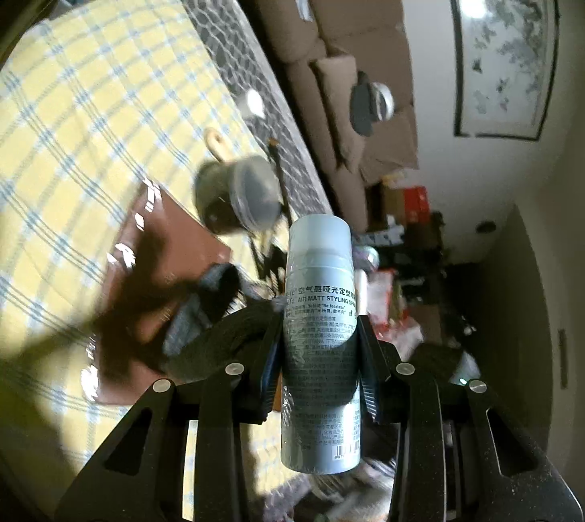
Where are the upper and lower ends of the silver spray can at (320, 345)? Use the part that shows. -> (315, 214) and (325, 474)
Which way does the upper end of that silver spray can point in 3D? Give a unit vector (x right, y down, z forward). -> (0.02, -0.87, 0.49)
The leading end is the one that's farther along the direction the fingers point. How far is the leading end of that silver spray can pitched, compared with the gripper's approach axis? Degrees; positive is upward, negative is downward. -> 45
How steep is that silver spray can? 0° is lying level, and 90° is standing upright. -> 6°
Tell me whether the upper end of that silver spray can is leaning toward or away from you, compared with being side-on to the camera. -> Away from me
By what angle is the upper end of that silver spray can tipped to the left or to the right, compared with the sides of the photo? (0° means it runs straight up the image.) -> 2° to the left
